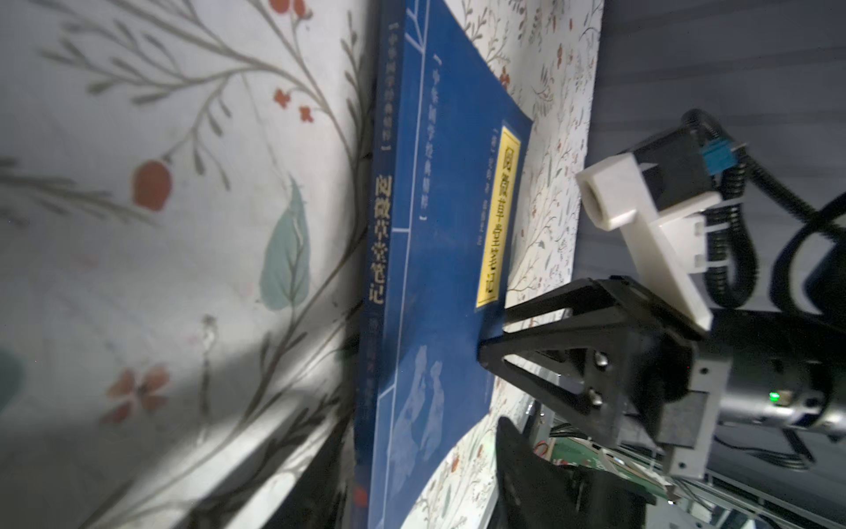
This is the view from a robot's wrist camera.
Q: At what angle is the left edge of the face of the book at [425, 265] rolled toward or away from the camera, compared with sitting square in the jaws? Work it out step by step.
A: Normal (right, down, forward): (0.84, 0.17, -0.51)
Line between the fingertips: (1.00, 0.00, 0.00)
Result: 57° toward the camera
